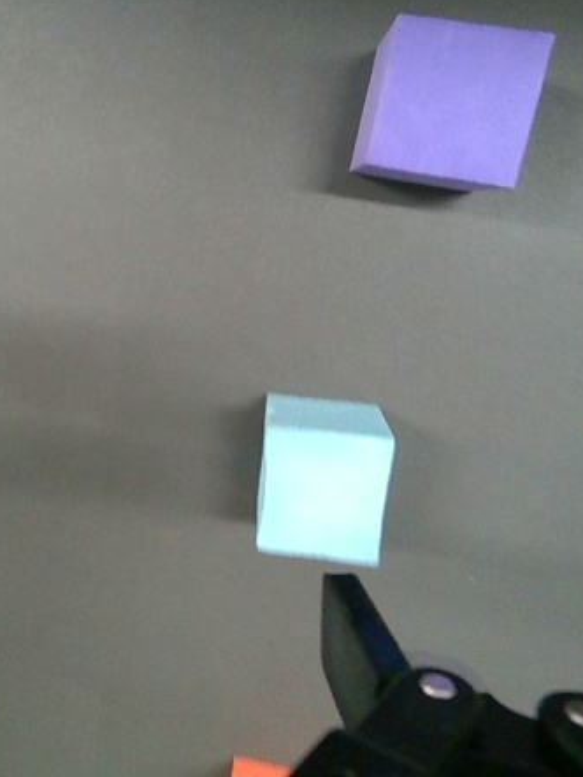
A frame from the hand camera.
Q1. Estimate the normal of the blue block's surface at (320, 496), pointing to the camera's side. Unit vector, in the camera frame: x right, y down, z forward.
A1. (0.02, 0.22, -0.97)

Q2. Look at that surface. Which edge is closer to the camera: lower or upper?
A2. upper

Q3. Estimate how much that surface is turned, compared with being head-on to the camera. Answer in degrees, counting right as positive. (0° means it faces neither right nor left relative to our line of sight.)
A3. 3

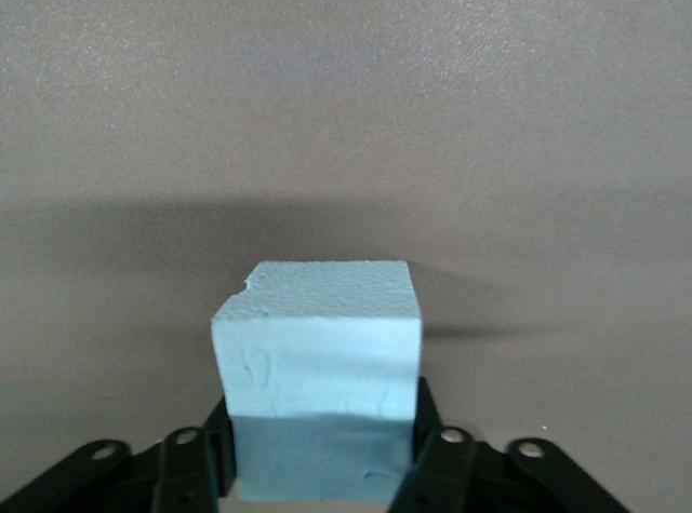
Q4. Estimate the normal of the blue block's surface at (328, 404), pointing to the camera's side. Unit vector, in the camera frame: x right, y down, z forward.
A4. (-0.04, 0.30, -0.95)

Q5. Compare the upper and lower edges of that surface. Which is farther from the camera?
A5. lower

